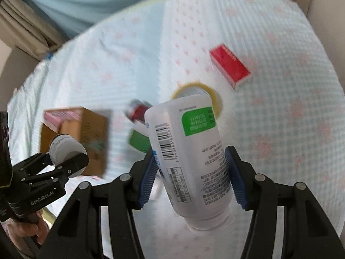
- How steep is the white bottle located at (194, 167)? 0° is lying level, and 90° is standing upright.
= 19°
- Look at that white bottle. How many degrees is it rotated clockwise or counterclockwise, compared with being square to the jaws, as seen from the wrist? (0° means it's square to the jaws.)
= 15° counterclockwise
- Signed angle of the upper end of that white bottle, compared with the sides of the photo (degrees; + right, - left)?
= -15
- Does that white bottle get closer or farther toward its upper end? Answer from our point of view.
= closer
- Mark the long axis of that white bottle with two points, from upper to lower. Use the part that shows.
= (176, 98) and (213, 233)
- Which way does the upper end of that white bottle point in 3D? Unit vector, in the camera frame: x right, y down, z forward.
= [-0.25, -0.96, -0.09]
